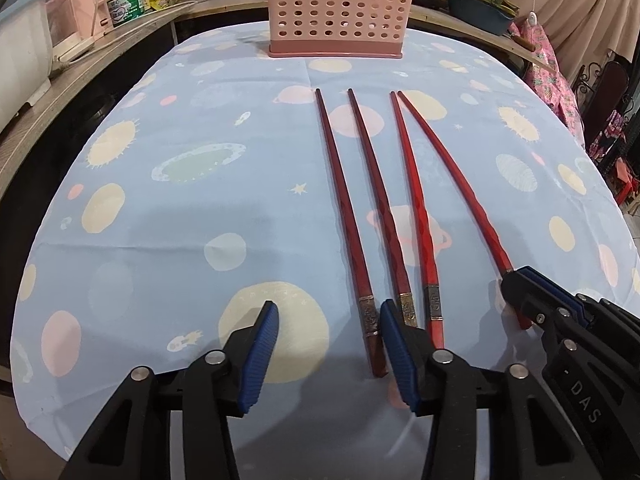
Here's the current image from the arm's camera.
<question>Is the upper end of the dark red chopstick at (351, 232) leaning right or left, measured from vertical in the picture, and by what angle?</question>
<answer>12 deg left</answer>
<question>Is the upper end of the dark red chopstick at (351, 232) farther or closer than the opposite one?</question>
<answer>Farther</answer>
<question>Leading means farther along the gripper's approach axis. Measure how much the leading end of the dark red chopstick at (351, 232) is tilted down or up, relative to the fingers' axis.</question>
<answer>45 deg up</answer>
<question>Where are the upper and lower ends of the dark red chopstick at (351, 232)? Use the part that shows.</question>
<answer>(317, 89) and (379, 377)</answer>
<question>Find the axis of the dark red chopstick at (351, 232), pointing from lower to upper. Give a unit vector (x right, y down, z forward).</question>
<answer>x=-0.13, y=-0.86, z=0.49</answer>
